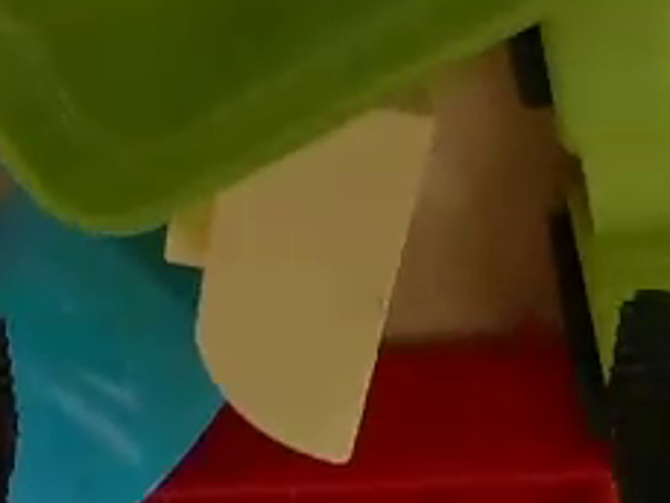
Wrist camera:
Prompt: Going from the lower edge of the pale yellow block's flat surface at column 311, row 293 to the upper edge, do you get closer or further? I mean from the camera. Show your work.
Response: Normal (right, down, forward): x=-0.02, y=0.52, z=-0.85
Result: closer

